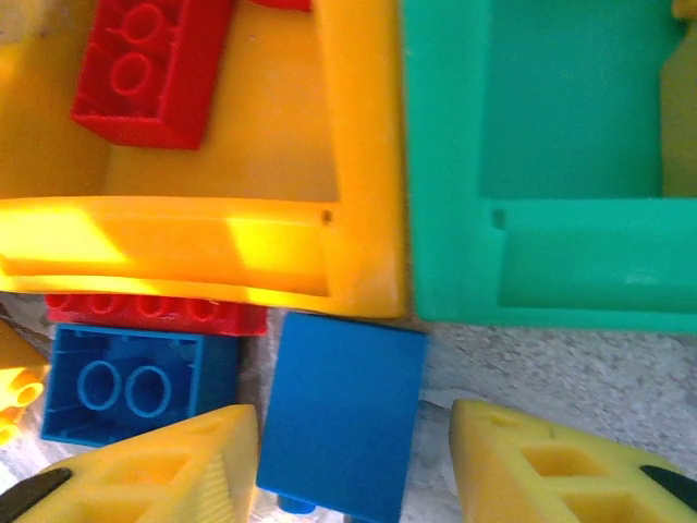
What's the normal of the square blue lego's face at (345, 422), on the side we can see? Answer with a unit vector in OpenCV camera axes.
[-0.23, -0.14, -0.96]
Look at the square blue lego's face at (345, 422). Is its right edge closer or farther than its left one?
Closer.
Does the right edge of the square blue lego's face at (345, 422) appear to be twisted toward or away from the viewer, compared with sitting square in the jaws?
Toward.
